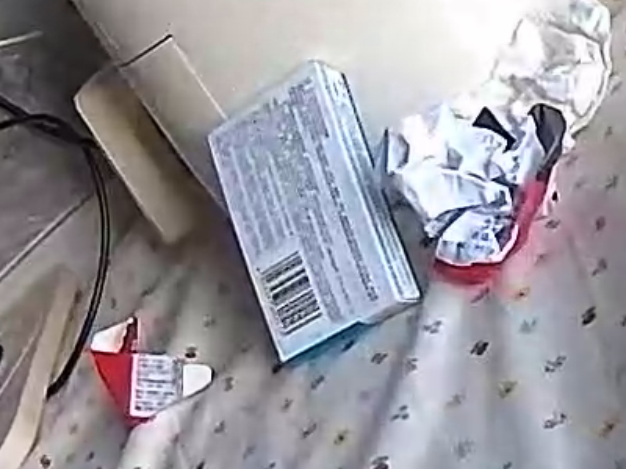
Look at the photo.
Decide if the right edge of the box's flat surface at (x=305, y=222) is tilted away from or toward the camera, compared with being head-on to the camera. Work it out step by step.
Normal (right, down, forward): [-0.53, -0.02, -0.85]
Result: Toward.
